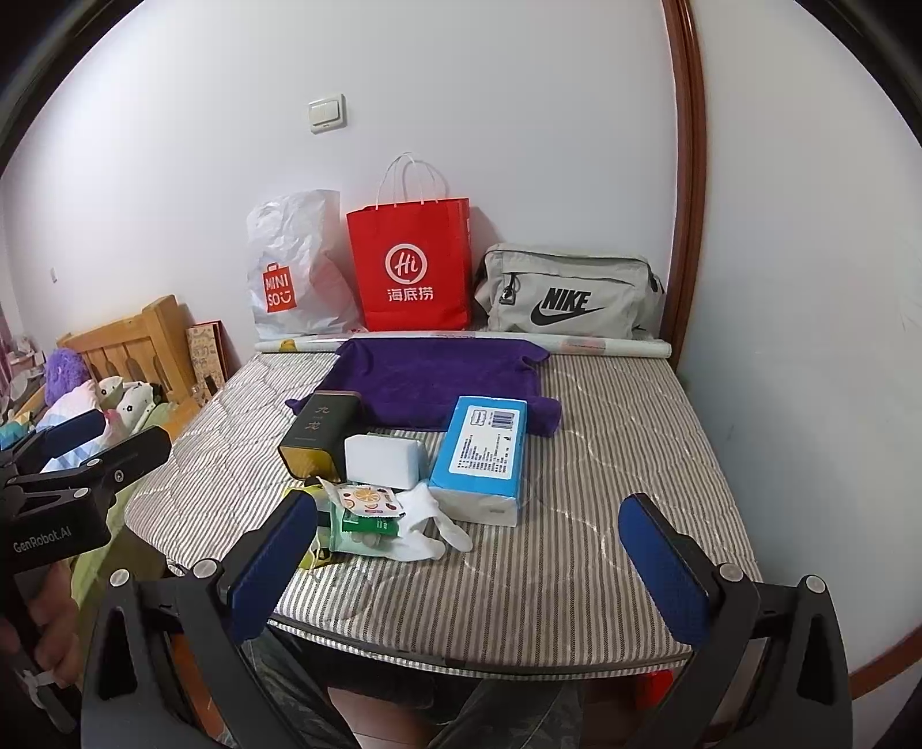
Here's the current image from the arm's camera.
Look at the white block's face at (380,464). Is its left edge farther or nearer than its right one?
farther

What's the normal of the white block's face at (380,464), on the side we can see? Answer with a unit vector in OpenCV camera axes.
(-0.20, -0.04, -0.98)

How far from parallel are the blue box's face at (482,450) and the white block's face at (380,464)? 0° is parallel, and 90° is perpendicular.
55 deg

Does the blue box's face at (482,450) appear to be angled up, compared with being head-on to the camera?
yes

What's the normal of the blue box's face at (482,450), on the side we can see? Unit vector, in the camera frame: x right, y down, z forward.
(-0.05, -0.84, -0.54)

